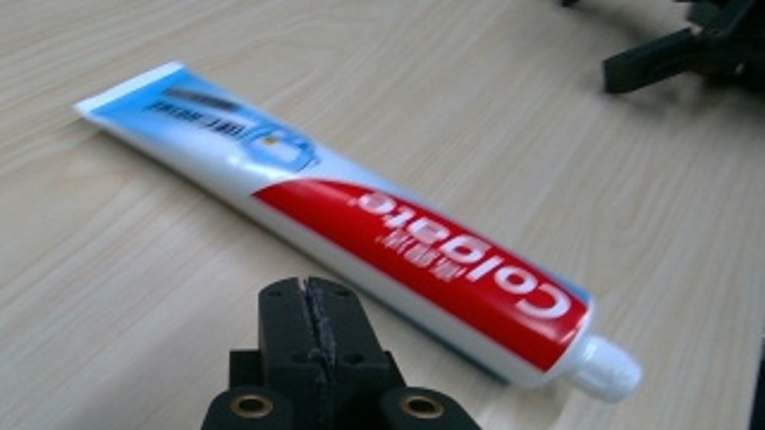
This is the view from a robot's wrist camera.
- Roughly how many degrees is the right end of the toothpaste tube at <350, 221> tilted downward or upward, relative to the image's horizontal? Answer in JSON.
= {"direction": "down", "degrees": 30}
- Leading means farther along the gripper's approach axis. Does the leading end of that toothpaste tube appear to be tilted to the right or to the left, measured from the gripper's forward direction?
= left
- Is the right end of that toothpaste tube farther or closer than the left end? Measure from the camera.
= closer
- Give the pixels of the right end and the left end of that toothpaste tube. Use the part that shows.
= <633, 388> and <93, 70>
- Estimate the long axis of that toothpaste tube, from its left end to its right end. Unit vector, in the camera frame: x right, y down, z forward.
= x=0.85, y=0.51, z=-0.14
